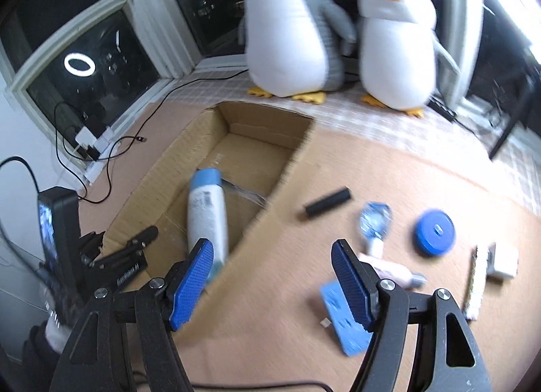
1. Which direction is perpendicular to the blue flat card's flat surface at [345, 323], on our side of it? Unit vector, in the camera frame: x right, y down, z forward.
[-0.25, -0.22, -0.94]
